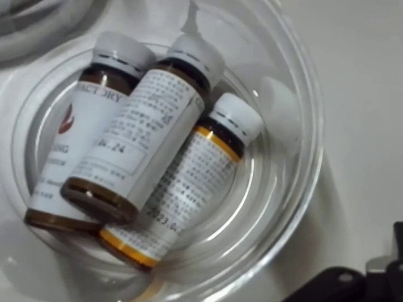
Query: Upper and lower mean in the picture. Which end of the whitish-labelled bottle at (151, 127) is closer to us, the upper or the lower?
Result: the lower end
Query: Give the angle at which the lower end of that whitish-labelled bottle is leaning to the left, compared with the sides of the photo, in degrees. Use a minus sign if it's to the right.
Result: 33
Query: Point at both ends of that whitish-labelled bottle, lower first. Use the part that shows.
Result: (92, 217) and (207, 42)
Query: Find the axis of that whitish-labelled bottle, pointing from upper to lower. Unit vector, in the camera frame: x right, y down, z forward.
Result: [-0.44, 0.80, -0.41]
